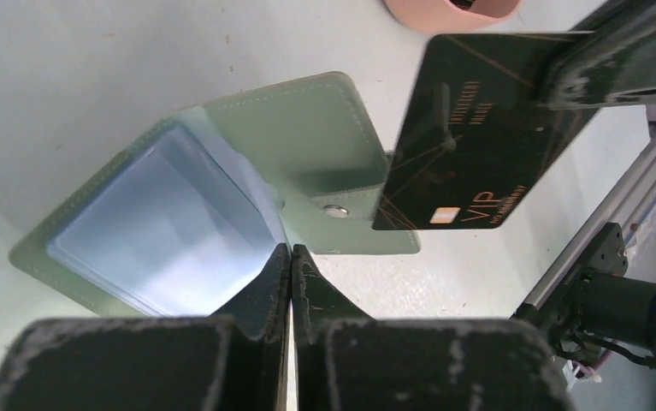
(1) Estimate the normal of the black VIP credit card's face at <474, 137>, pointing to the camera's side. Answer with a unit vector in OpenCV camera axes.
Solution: [0.04, 0.80, -0.60]
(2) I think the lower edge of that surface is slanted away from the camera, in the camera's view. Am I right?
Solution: Yes.
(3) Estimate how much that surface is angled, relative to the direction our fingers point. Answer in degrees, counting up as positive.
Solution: -3
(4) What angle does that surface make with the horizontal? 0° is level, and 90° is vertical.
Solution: 56°.
